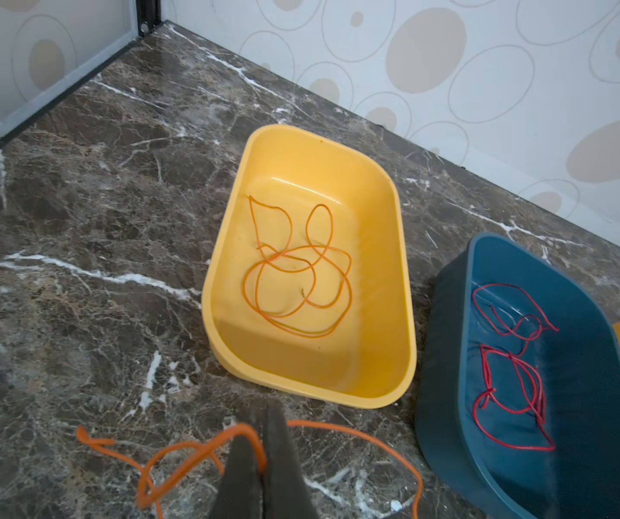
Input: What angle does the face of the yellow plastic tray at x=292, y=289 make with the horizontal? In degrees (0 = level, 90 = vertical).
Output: 1 deg
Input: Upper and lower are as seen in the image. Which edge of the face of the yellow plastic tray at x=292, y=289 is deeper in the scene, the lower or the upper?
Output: the upper edge
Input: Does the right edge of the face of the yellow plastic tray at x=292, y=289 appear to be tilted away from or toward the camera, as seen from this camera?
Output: away from the camera
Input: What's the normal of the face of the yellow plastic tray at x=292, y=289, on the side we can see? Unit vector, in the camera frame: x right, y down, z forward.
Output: x=0.40, y=-0.48, z=-0.78
